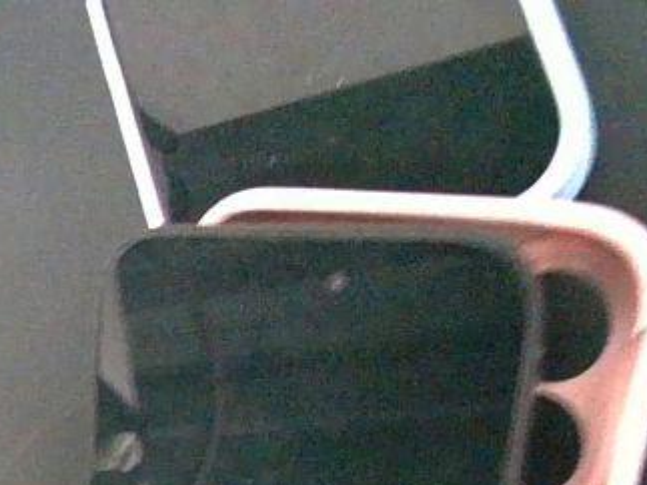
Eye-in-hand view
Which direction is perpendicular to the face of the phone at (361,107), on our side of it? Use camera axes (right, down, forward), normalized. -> [-0.41, -0.25, -0.88]
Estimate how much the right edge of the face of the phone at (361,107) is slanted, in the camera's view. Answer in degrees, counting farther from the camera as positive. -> -24
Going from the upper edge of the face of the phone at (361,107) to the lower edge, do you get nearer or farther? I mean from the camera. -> nearer
